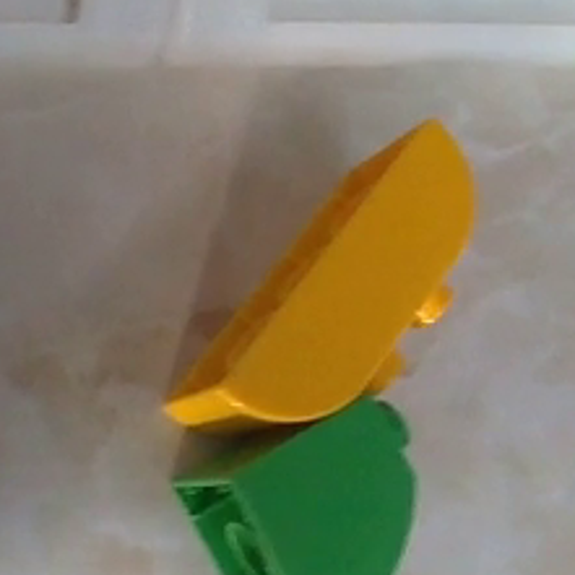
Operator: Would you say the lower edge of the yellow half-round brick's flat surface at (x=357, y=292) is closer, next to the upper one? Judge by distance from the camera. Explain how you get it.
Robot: Normal (right, down, forward): (0.38, -0.22, -0.90)
Result: yep
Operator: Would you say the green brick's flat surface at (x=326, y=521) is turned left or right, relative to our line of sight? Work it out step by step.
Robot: Normal (right, down, forward): (0.38, -0.20, -0.90)
Result: right
